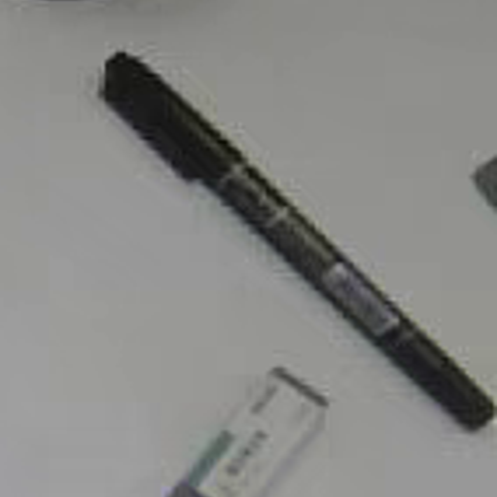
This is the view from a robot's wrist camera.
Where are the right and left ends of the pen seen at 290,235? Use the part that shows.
487,421 and 106,64
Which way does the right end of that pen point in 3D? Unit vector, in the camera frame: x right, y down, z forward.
[0.67, 0.71, -0.22]
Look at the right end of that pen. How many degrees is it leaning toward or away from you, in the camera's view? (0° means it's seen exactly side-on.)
Toward by 13°.
